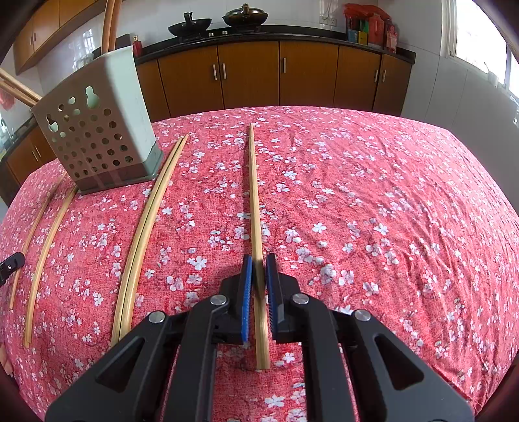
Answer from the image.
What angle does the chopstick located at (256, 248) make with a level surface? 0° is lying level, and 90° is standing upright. 1°
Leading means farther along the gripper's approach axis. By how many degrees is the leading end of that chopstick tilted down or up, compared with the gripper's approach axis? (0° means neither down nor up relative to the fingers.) 34° up
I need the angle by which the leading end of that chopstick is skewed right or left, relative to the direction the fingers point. 4° left
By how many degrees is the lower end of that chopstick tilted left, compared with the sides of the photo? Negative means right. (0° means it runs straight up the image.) -3
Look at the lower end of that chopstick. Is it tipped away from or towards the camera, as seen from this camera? towards
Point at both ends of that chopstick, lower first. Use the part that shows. (264, 369) and (250, 124)
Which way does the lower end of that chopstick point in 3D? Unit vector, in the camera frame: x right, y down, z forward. x=0.06, y=0.75, z=-0.66
